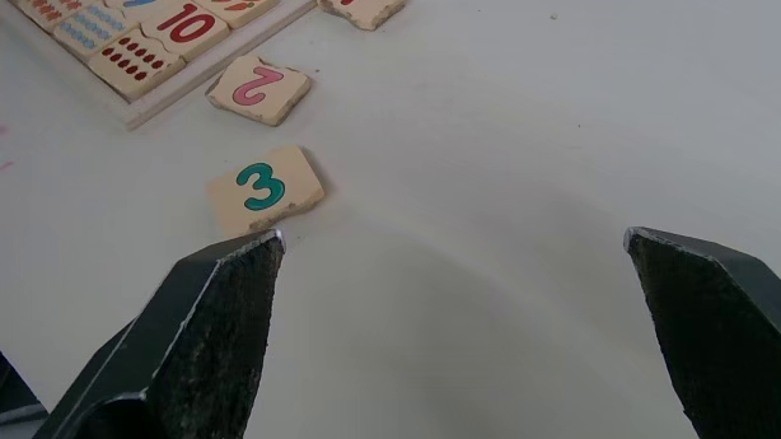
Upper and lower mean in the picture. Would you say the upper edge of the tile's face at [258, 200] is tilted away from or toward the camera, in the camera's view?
away

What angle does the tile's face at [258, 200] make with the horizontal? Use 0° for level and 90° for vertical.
6 degrees

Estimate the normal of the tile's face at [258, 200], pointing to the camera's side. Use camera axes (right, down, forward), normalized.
[-0.13, -0.62, -0.78]

